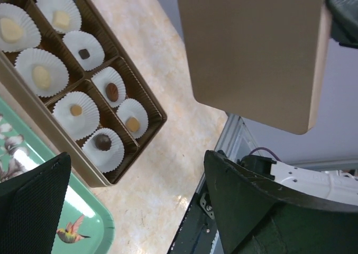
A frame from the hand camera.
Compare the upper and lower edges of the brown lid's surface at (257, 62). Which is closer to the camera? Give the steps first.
Normal (right, down, forward): (-0.60, 0.55, -0.58)
Result: Upper
